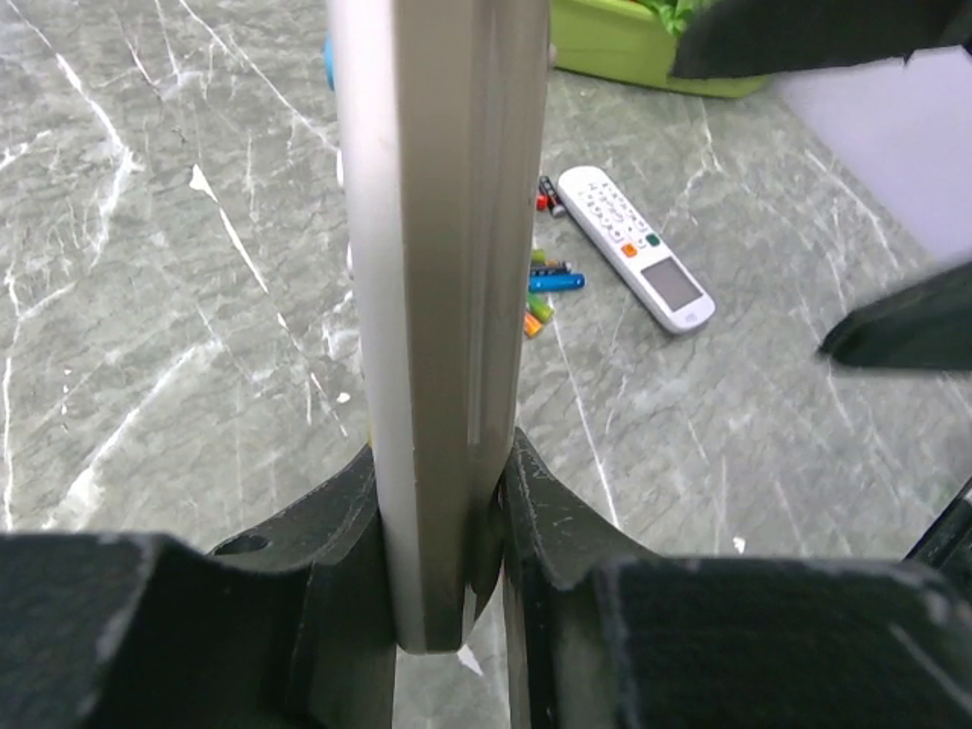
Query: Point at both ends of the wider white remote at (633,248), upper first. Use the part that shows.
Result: (567,169) and (698,327)
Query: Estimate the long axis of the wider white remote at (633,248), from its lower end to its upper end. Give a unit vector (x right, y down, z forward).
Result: [-0.56, -0.79, 0.24]
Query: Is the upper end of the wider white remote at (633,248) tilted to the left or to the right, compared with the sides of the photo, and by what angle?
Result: to the left by 39 degrees
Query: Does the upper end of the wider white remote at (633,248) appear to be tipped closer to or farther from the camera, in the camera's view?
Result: farther from the camera
